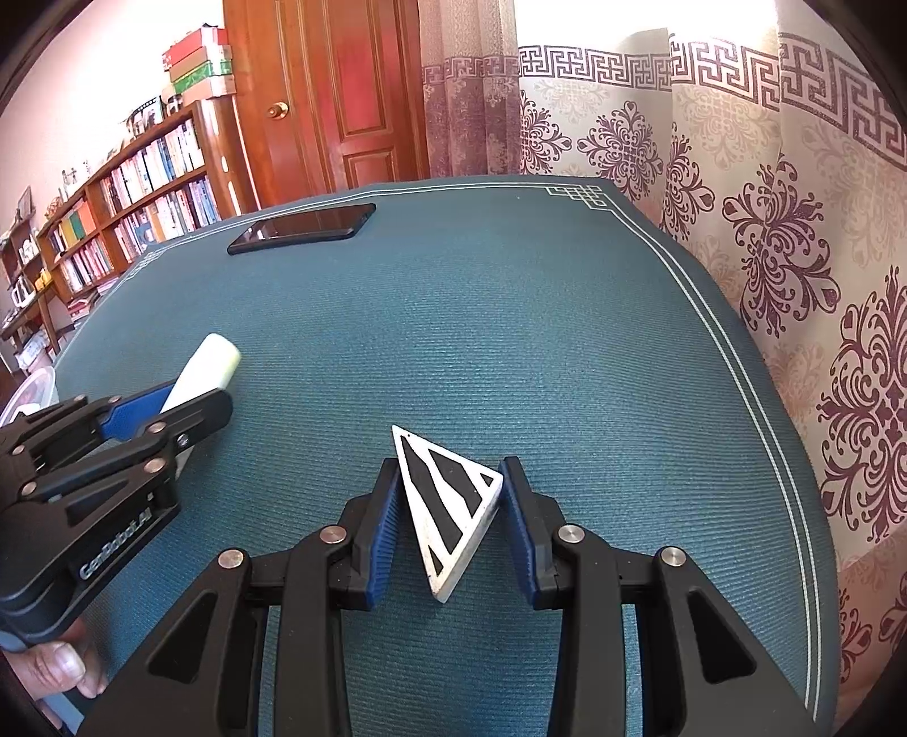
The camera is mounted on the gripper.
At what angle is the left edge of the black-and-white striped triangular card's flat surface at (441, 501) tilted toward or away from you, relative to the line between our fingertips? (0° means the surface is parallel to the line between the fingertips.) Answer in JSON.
{"direction": "away", "degrees": 3}
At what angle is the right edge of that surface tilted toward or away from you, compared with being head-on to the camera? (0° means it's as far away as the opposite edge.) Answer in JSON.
{"direction": "toward", "degrees": 3}
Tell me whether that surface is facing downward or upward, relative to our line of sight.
Up.
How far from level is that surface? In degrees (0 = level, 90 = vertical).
3°.
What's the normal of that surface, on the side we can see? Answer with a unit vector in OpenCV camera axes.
(-0.03, -0.71, -0.71)
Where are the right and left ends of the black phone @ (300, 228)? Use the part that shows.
(376, 217) and (226, 244)
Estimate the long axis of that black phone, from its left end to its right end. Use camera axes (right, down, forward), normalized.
(1.00, 0.00, -0.09)
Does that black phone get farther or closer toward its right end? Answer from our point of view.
Closer.
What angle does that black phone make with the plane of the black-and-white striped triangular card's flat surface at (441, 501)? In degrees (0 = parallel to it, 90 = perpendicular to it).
2°.
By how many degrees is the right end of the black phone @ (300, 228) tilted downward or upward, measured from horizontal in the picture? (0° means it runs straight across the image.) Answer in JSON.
{"direction": "up", "degrees": 10}
